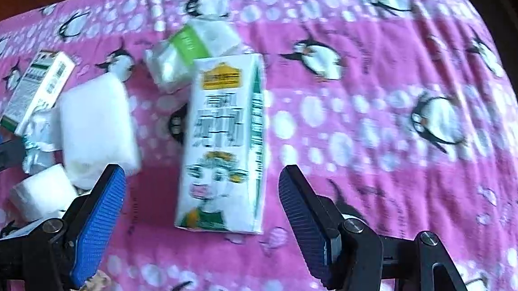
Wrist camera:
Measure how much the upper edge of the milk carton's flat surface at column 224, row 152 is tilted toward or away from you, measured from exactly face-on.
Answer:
18° away from me
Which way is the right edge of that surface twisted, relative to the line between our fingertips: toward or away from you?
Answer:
toward me
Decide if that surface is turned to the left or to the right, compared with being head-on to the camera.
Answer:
to the left
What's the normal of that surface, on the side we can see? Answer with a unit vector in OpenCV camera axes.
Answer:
[-0.10, -0.32, -0.94]
